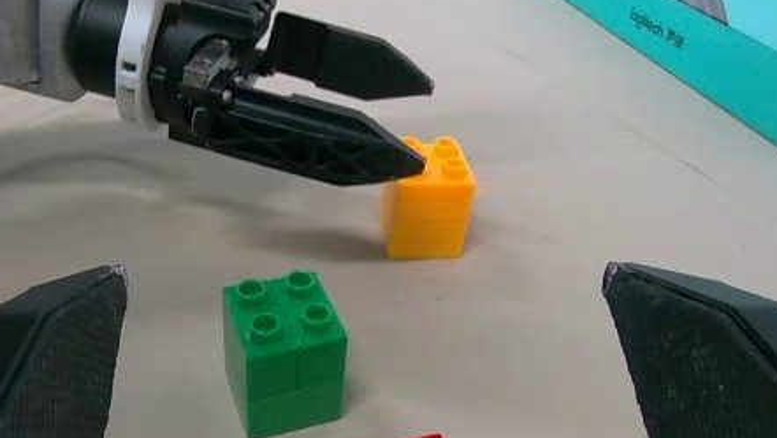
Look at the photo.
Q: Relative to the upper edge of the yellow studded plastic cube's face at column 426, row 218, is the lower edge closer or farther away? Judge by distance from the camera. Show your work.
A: Normal (right, down, forward): [0.14, 0.59, -0.80]
Result: farther away
